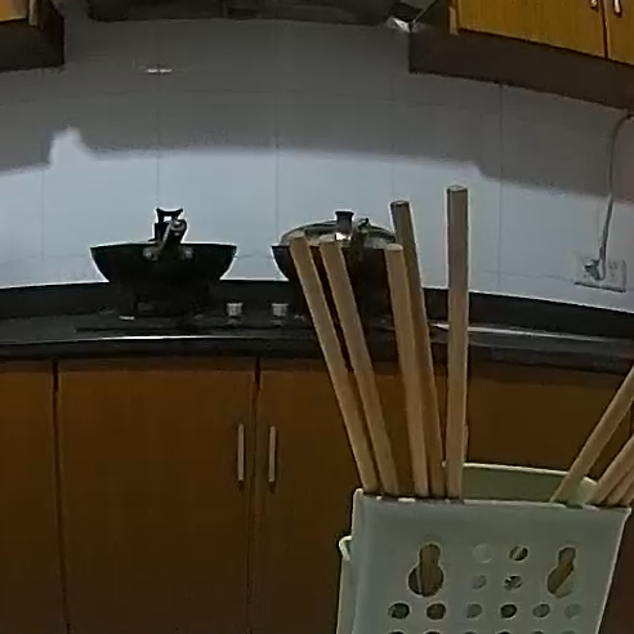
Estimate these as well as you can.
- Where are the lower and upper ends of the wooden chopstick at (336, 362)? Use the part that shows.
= (375, 494) and (293, 233)
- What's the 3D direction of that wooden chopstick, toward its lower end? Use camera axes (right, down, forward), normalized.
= (0.27, 0.86, 0.43)
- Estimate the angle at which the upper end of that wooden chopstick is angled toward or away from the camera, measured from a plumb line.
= Toward the camera by 26°
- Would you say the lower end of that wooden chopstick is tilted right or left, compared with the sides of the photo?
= Right
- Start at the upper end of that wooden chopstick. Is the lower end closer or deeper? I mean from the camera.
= Deeper
